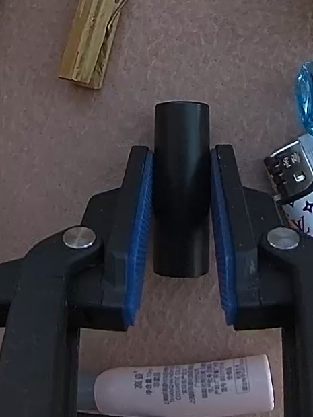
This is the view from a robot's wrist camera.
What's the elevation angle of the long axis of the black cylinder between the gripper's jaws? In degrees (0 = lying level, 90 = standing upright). 3 degrees
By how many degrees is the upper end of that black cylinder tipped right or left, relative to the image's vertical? left by 2 degrees
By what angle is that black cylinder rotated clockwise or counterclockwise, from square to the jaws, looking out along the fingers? counterclockwise by 2 degrees
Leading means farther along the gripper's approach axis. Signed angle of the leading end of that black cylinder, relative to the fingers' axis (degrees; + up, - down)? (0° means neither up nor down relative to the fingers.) 62
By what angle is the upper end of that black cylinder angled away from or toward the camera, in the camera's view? toward the camera by 6 degrees
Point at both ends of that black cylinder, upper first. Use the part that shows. (179, 101) and (184, 277)
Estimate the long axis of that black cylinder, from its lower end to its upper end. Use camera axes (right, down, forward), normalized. [-0.03, -0.99, -0.15]
